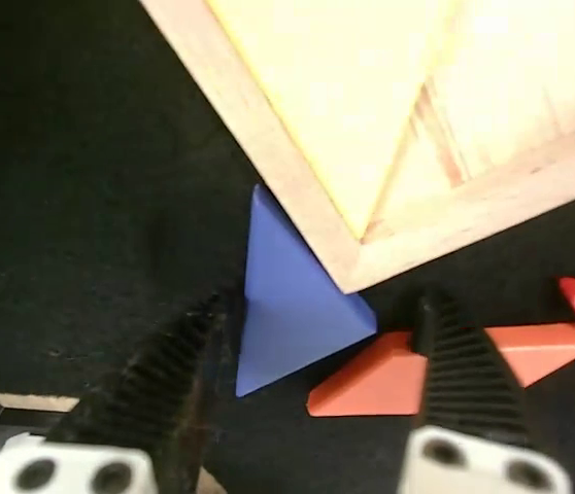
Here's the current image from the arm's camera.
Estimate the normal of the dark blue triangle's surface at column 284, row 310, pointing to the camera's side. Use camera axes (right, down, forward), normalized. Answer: (-0.08, 0.51, -0.85)
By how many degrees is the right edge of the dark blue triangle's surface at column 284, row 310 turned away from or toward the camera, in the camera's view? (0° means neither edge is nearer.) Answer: toward the camera by 6°
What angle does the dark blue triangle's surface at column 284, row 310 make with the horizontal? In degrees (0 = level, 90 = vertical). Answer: 3°
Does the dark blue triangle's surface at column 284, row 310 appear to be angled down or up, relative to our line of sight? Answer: down
